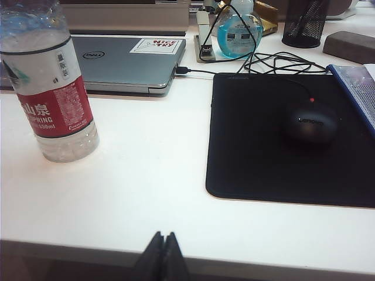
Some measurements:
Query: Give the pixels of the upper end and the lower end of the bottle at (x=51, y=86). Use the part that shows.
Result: (x=24, y=1) and (x=75, y=160)
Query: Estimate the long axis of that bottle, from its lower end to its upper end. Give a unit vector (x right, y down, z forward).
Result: [0.00, -0.80, -0.60]
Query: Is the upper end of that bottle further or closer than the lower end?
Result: Closer.
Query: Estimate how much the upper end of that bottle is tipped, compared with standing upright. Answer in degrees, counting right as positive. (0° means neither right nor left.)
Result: 2
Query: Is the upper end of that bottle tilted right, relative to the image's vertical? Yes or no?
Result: No.
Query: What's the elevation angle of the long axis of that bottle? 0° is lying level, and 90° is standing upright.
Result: 88 degrees.
